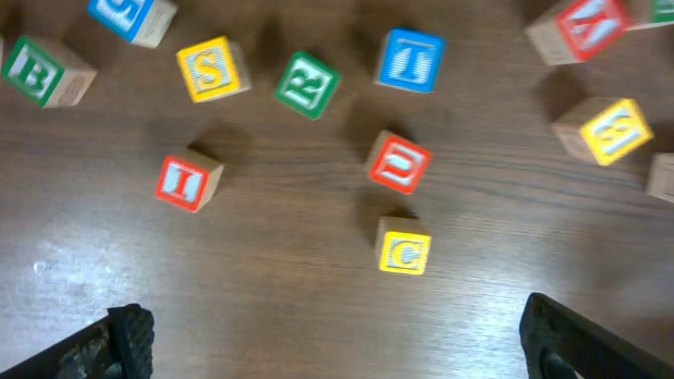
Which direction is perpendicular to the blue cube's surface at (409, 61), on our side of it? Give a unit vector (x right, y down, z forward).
x=0.00, y=0.29, z=-0.96
